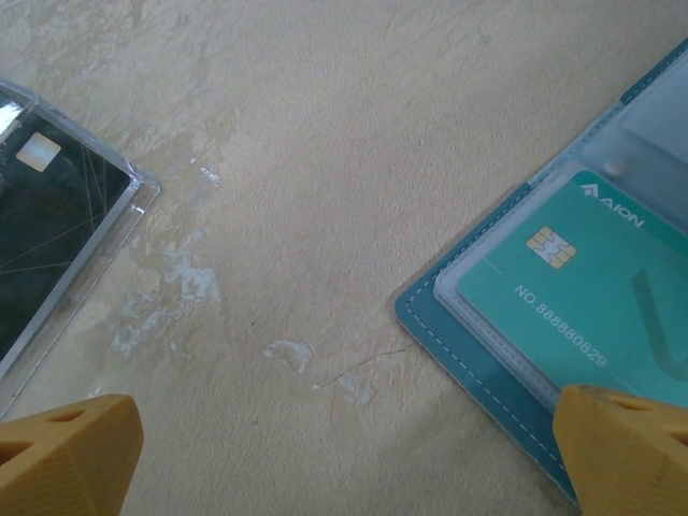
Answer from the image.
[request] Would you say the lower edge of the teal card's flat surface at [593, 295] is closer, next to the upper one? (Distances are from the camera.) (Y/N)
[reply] Y
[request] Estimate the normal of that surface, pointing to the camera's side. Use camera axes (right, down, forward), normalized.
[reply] x=-0.19, y=-0.38, z=-0.91
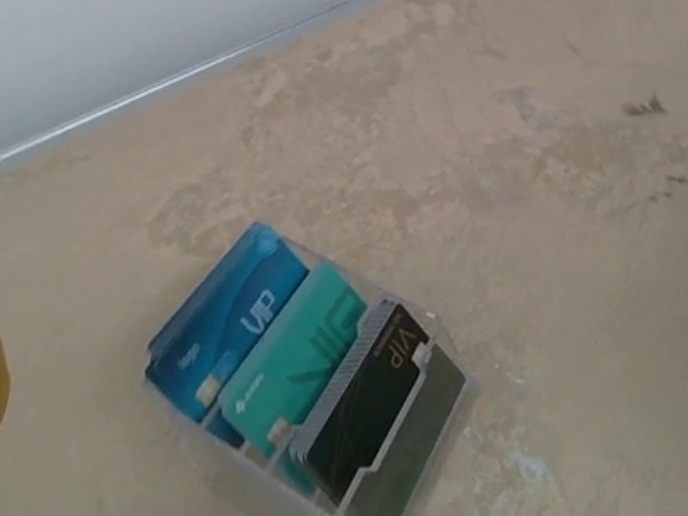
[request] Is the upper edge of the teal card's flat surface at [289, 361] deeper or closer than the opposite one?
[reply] deeper
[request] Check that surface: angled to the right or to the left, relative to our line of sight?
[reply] right
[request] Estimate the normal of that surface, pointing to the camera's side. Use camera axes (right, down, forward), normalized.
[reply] x=0.51, y=-0.25, z=-0.82
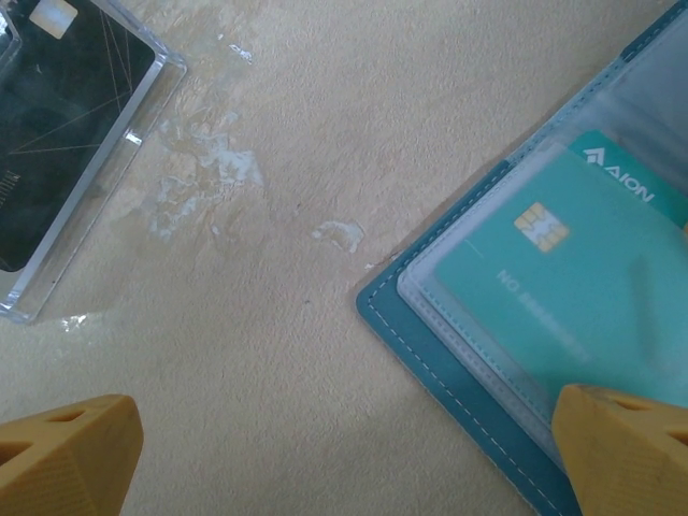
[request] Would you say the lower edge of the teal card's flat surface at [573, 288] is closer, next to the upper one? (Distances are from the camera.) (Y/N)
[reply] Y
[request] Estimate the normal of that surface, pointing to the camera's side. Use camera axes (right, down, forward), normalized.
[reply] x=-0.17, y=-0.23, z=-0.96
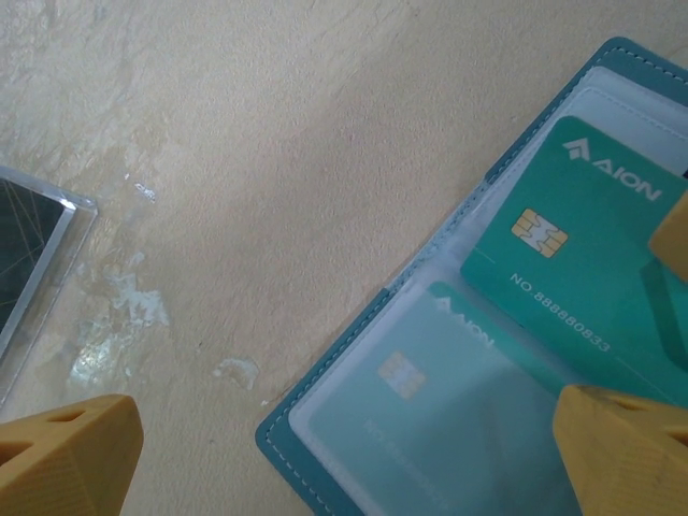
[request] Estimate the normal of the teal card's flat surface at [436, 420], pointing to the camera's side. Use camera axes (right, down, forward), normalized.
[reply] x=-0.28, y=-0.23, z=-0.93
